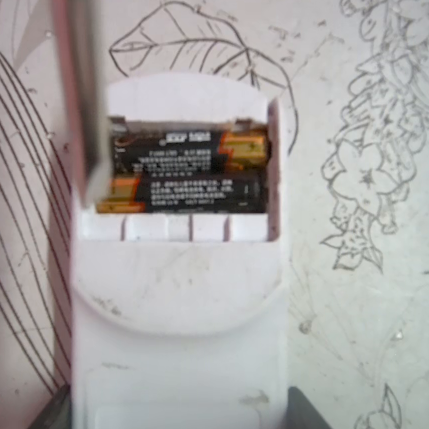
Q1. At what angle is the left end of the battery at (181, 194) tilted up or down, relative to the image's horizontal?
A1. 1° down.

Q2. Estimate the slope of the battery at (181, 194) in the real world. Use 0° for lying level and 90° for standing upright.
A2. 1°.

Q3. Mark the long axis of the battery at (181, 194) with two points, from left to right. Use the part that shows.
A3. (96, 196) and (265, 192)

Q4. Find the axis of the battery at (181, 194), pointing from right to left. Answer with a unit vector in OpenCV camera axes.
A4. (-1.00, 0.02, -0.06)

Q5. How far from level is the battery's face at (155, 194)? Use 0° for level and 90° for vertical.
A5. 3°.

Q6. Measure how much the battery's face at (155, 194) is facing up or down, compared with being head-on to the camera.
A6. 9° up.

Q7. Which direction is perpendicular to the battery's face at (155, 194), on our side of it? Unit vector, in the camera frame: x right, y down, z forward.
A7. (0.02, -0.10, -0.99)

